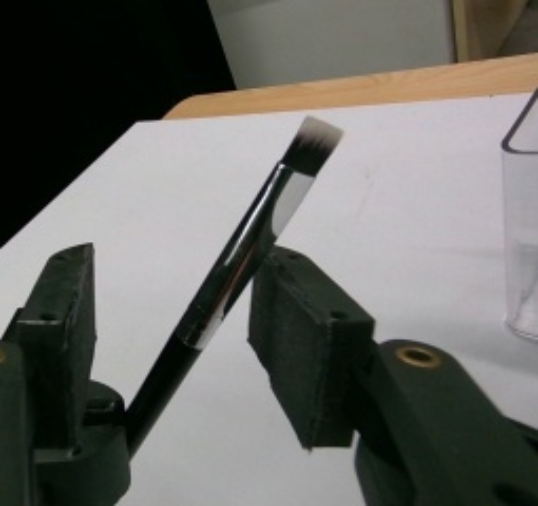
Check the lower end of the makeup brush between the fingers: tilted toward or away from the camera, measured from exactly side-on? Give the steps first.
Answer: Ends: lower (120, 448); upper (328, 123)
Axis, upper to lower (right, down, forward): x=-0.52, y=0.80, z=0.30
Result: away
